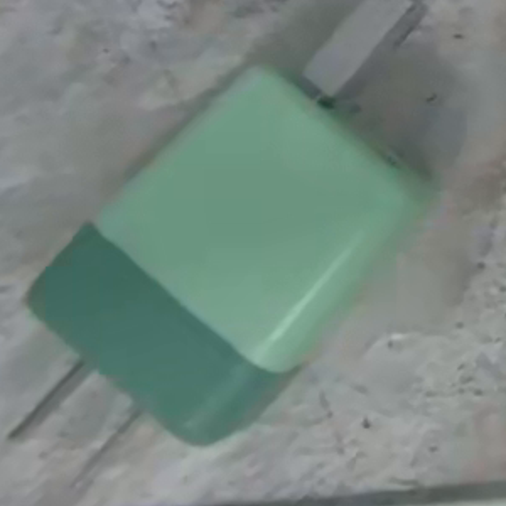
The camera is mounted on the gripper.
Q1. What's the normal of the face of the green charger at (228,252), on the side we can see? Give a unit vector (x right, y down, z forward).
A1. [-0.27, -0.02, -0.96]

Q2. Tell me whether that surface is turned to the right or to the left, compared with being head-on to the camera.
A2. Left.

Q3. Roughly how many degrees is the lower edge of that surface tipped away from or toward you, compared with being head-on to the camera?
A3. 2 degrees toward.

